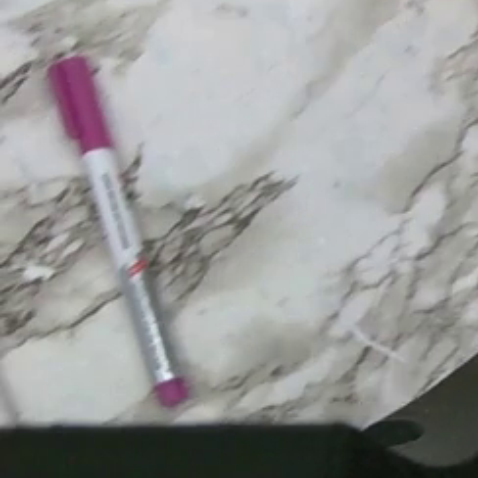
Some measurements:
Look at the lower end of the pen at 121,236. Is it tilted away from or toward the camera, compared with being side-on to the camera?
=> toward the camera
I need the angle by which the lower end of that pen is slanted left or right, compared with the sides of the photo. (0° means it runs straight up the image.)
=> right by 17 degrees
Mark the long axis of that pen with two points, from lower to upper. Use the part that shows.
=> 174,406 and 65,57
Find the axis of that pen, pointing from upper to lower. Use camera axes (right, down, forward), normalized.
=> x=0.29, y=0.91, z=-0.28
